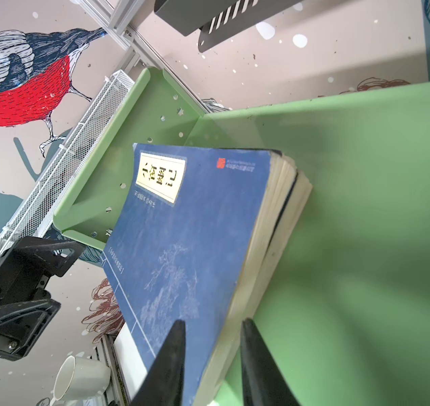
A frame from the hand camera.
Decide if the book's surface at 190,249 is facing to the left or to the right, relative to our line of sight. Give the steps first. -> Normal (right, down, forward): (-0.71, -0.28, -0.64)
Result: Left
